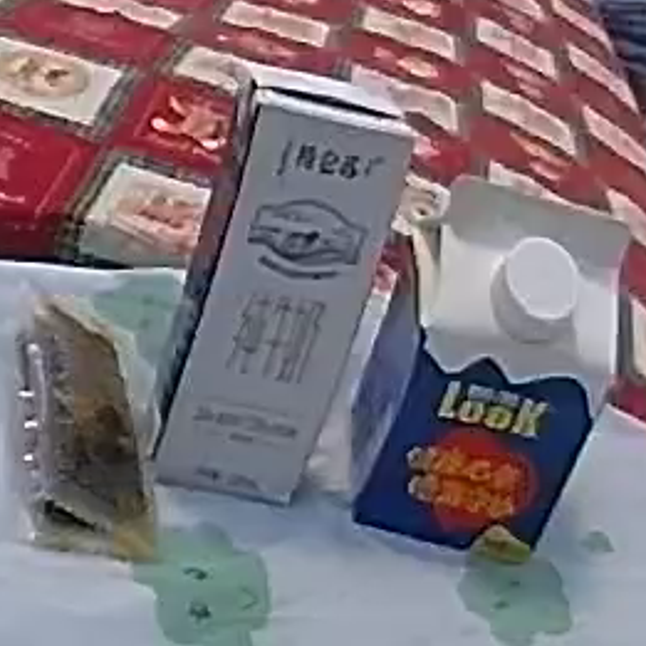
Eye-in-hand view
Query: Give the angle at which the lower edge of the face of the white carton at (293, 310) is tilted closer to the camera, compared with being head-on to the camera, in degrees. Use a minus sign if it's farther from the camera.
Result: -28
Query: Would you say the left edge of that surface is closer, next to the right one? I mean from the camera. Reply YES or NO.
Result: YES
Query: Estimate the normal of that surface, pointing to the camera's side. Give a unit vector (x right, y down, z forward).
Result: [0.18, 0.46, -0.87]
